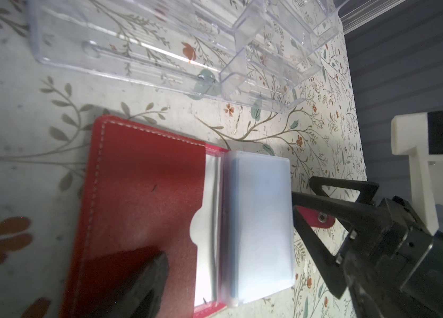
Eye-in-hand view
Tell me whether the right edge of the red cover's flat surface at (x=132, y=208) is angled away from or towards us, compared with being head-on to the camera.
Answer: Away from us
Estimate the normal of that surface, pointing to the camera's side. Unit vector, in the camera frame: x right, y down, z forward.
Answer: x=0.61, y=-0.13, z=-0.78
